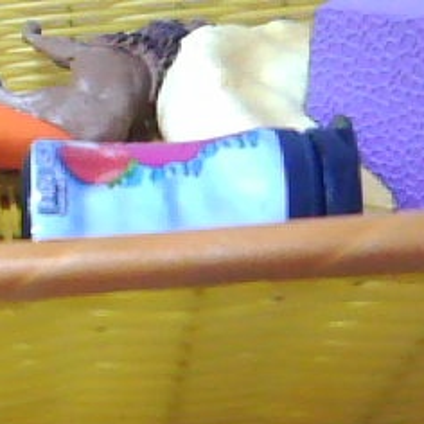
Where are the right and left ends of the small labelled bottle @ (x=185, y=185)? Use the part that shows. (x=362, y=170) and (x=21, y=199)
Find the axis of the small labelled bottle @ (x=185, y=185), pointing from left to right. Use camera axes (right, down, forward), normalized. x=0.98, y=-0.06, z=0.21
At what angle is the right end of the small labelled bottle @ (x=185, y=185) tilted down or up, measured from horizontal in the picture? 5 degrees up
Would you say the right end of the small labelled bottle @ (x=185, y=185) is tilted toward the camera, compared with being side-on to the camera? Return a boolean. false
